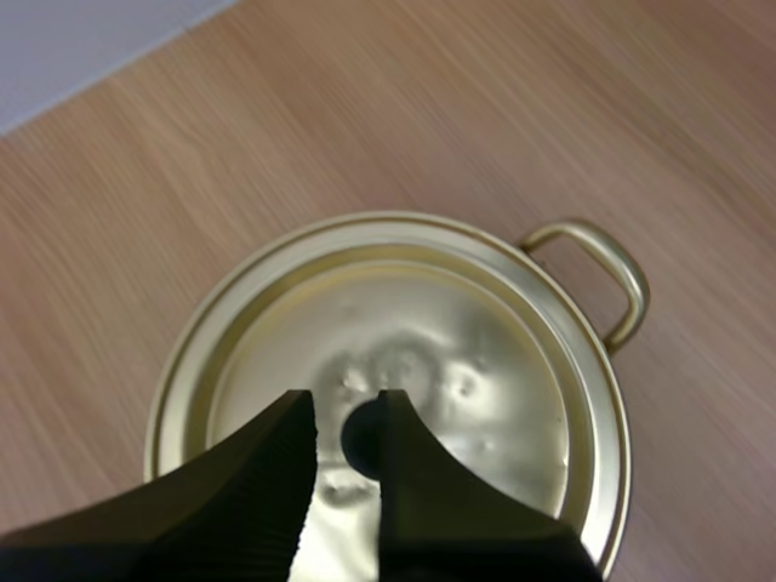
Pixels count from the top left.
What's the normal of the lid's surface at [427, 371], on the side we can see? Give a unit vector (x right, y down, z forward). (-0.07, -0.29, -0.96)
